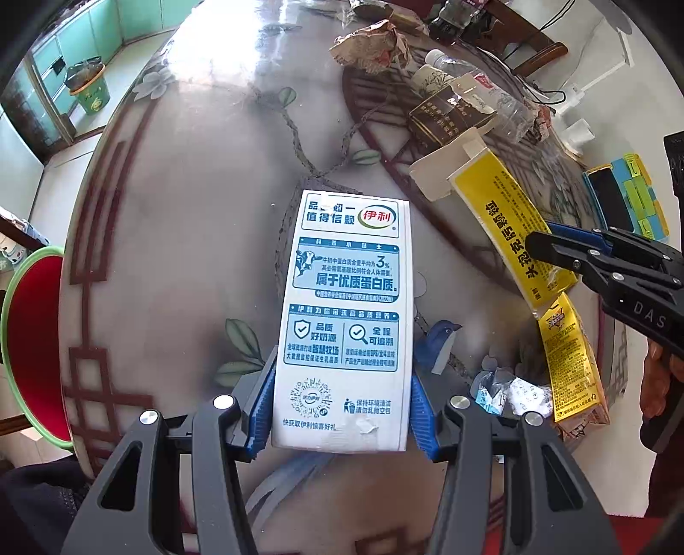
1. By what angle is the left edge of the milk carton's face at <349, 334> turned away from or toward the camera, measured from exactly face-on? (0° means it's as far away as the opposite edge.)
toward by 5°
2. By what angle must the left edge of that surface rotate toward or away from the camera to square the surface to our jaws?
turn it away from the camera by 3°
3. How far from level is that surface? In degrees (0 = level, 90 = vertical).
13°
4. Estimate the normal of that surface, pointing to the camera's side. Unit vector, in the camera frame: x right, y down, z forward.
[0.06, -0.34, -0.94]
